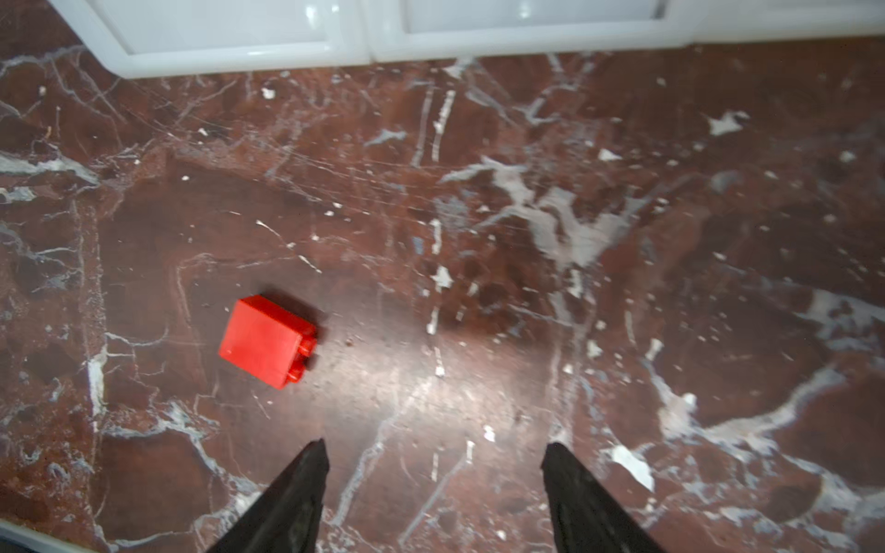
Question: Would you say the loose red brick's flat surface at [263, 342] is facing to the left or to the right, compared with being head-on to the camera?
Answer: left

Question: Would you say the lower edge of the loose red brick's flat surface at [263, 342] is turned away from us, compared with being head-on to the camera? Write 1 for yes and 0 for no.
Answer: 1

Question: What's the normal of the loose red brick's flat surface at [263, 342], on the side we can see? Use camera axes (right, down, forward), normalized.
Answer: [-0.09, 0.09, -0.99]

